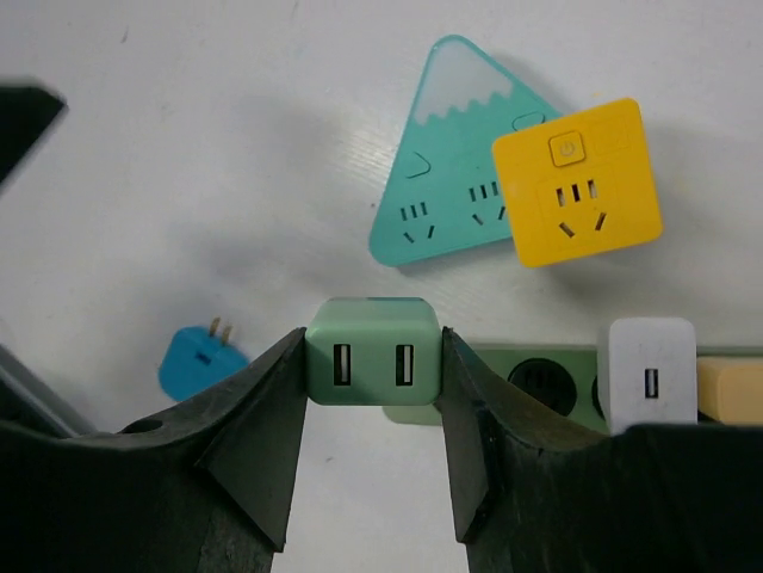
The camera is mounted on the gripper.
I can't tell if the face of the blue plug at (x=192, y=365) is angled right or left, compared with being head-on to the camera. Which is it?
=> left
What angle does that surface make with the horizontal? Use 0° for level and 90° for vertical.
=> 3 degrees
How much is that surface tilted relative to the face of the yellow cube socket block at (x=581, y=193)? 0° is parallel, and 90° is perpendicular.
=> 15 degrees
